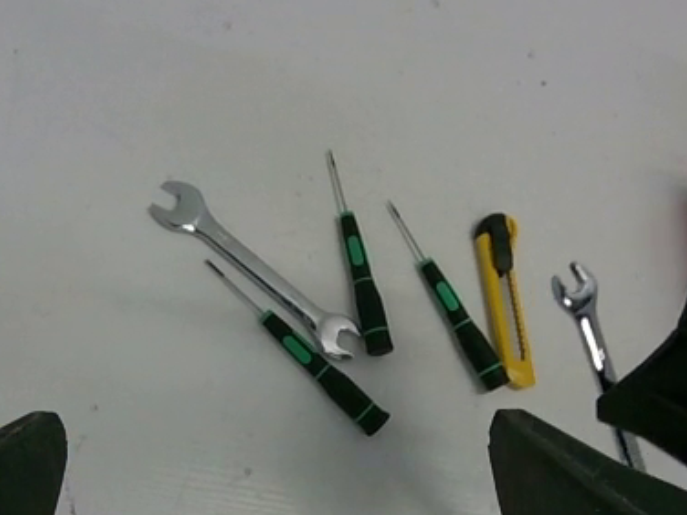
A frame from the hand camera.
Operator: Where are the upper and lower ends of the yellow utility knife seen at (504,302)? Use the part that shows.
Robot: (486,215) and (521,388)
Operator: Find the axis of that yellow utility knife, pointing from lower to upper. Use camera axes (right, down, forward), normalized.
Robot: (-0.15, -0.94, 0.32)
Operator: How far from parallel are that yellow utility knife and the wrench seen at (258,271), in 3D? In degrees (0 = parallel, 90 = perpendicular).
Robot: 45°
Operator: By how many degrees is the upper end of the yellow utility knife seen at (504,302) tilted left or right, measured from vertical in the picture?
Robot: 11° left
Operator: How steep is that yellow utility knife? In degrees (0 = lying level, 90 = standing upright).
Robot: 2°
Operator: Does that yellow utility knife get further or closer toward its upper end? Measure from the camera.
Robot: Further
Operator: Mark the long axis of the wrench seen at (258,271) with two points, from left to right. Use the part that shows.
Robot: (159,188) and (354,351)
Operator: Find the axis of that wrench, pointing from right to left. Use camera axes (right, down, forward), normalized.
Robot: (-0.77, -0.64, -0.01)
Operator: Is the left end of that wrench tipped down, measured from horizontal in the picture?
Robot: No
